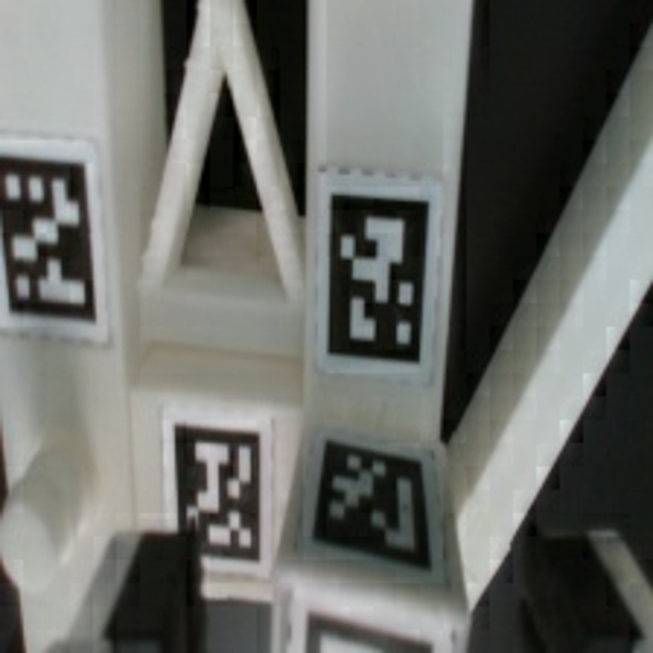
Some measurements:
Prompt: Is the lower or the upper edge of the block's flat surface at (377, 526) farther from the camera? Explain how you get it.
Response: Normal (right, down, forward): [0.07, -0.92, -0.37]
Result: Upper

